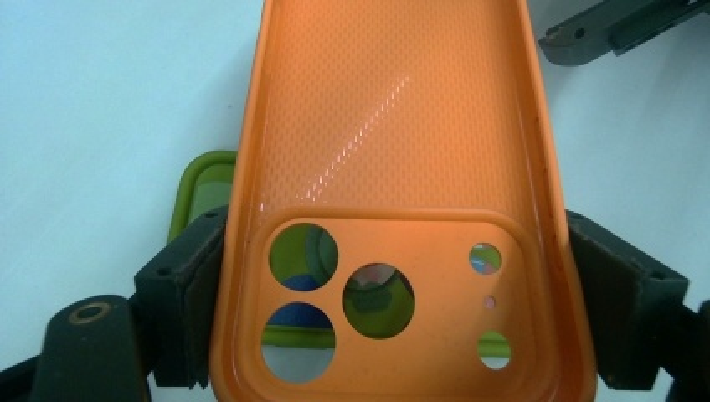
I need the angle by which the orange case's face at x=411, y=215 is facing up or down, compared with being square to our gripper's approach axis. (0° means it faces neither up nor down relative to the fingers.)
up by 39 degrees

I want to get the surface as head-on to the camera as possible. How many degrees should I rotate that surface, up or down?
turn it down by 18 degrees

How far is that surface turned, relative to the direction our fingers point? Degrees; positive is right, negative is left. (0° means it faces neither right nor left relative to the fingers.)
-1

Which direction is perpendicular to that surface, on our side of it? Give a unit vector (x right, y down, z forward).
x=-0.01, y=-0.35, z=-0.94

